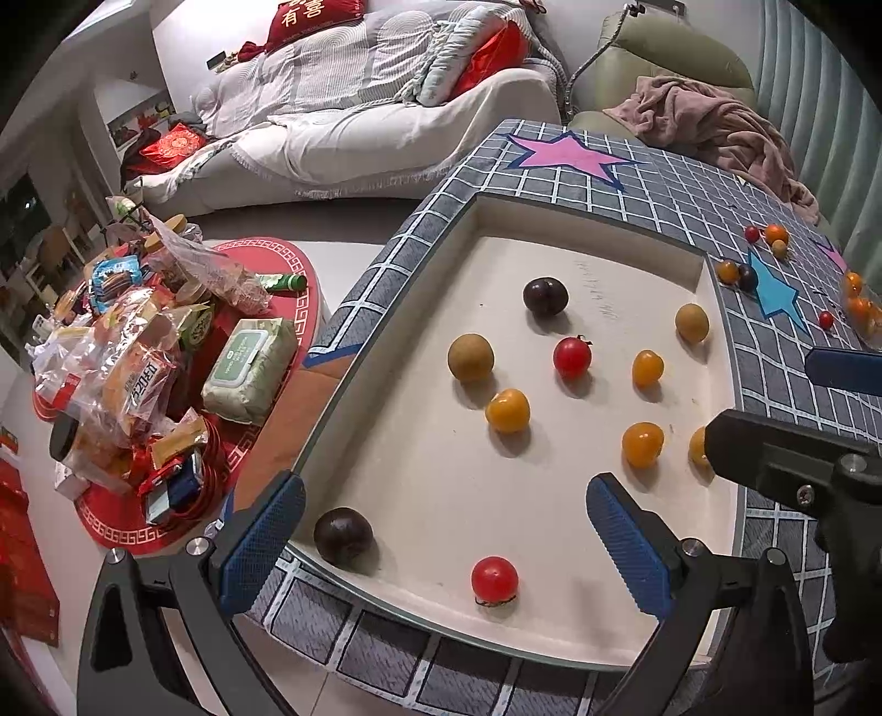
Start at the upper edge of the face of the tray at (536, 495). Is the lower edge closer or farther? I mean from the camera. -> Closer.
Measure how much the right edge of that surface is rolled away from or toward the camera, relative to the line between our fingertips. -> 6° toward.
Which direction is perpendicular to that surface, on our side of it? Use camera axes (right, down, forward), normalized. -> x=-0.09, y=-0.59, z=-0.80
